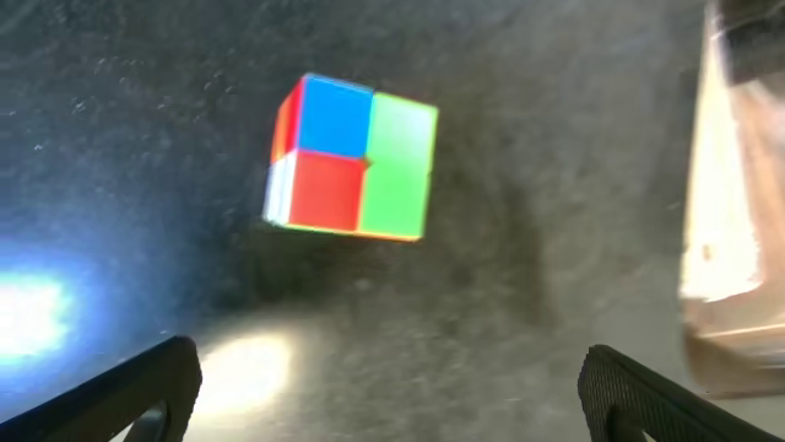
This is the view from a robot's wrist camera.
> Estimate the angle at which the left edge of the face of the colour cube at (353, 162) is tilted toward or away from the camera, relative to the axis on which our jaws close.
24 degrees toward
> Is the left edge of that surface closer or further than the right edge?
Closer
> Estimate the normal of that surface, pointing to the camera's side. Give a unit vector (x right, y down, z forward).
[0.40, -0.01, -0.92]
